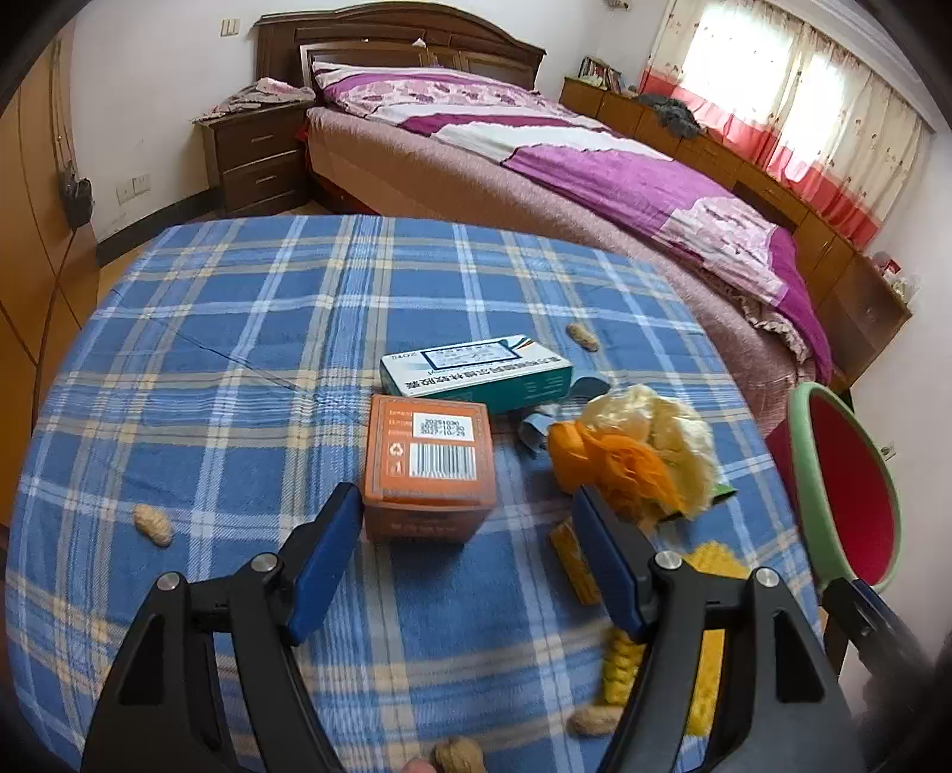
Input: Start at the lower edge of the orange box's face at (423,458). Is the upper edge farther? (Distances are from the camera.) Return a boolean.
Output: True
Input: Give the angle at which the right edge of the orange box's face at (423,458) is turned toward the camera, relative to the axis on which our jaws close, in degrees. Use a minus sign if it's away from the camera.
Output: -12
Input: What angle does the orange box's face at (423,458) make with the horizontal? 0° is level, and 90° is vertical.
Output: 2°.
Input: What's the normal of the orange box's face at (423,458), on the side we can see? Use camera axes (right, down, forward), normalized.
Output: [0.23, -0.59, -0.78]
